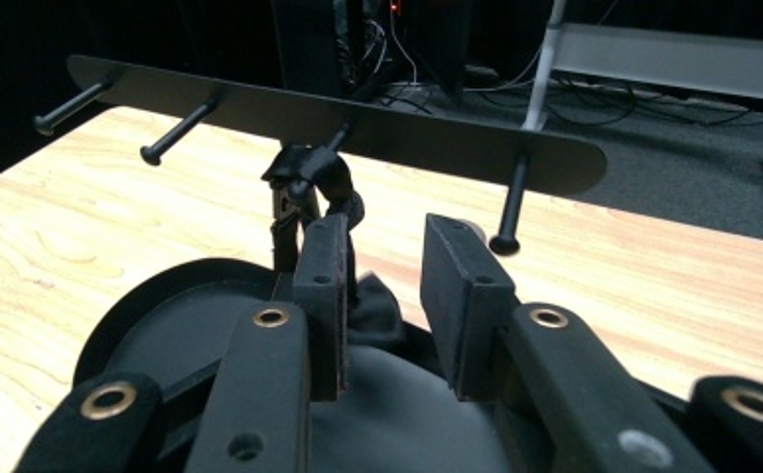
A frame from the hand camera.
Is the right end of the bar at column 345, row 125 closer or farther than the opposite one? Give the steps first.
Ends: right column 605, row 174; left column 67, row 74
Axis, left to right (right, down, forward): (0.93, 0.25, -0.26)
Result: closer
